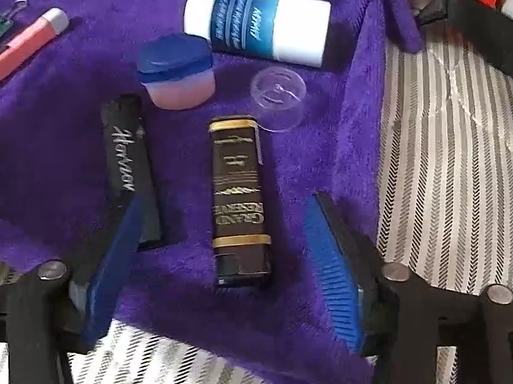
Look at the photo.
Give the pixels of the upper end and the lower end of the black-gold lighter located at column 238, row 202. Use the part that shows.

column 230, row 116 and column 245, row 288

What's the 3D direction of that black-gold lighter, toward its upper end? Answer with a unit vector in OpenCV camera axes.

[-0.10, -0.91, 0.40]

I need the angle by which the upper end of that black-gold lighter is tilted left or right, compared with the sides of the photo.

Left by 5°

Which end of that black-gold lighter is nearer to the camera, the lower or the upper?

The lower end

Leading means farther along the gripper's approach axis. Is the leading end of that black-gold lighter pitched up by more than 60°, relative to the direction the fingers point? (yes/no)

No

